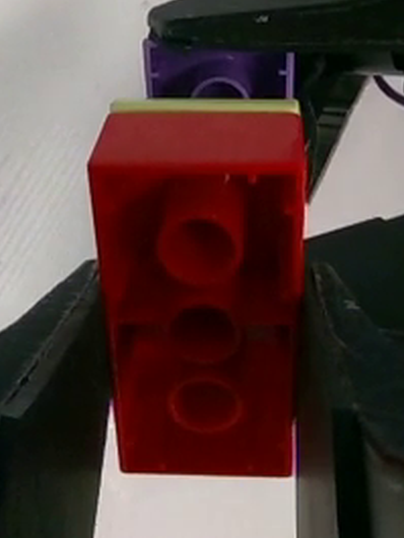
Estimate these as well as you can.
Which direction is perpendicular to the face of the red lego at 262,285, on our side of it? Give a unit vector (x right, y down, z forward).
x=-0.06, y=0.55, z=-0.83
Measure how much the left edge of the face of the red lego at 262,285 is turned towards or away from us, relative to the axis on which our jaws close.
Away by 2 deg
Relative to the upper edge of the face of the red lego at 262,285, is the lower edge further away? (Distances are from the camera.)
Yep
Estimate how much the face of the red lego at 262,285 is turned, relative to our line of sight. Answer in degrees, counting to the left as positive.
0
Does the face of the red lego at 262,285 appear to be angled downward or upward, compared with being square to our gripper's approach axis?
Up
